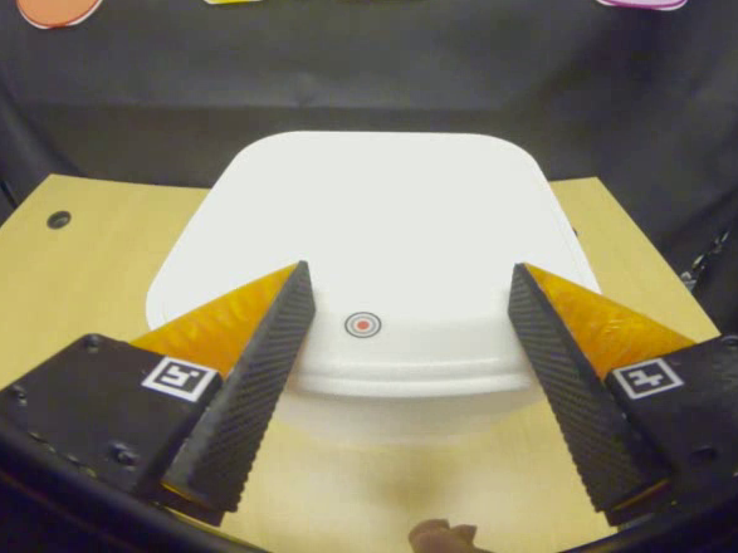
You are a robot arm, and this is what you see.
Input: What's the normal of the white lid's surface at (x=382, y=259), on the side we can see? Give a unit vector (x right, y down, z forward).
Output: [-0.03, -0.57, -0.82]
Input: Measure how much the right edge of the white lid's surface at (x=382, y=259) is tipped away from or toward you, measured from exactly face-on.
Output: 0°
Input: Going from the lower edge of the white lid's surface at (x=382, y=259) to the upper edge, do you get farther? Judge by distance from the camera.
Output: yes
